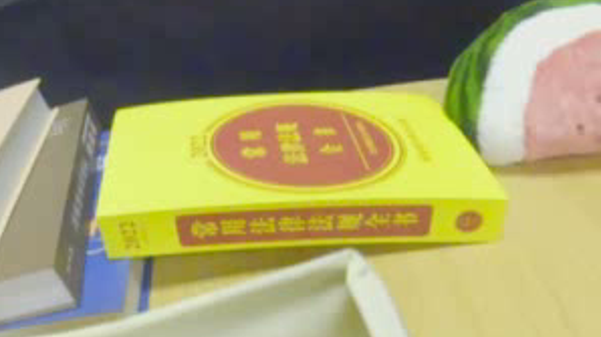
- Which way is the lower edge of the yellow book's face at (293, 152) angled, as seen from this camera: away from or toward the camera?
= toward the camera
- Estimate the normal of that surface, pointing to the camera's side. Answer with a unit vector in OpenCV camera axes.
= [0.01, -0.83, -0.55]
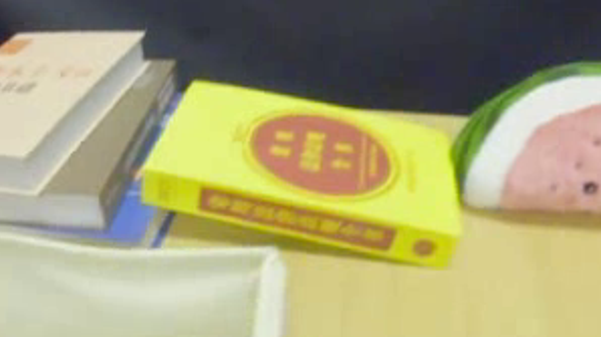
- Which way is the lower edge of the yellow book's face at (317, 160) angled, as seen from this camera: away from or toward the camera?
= toward the camera
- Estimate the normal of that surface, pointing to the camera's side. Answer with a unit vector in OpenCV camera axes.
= [0.18, -0.77, -0.61]
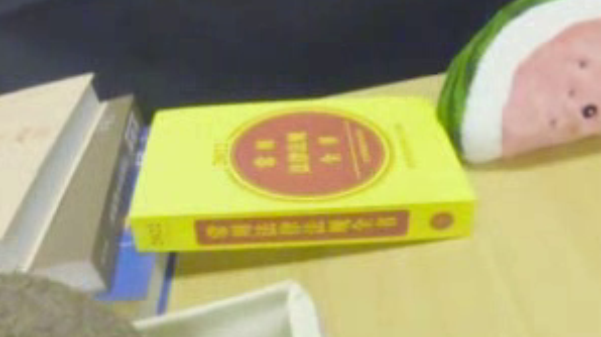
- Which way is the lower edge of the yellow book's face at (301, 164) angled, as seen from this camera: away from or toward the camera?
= toward the camera
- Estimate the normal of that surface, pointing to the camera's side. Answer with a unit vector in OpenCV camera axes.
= [-0.01, -0.78, -0.62]
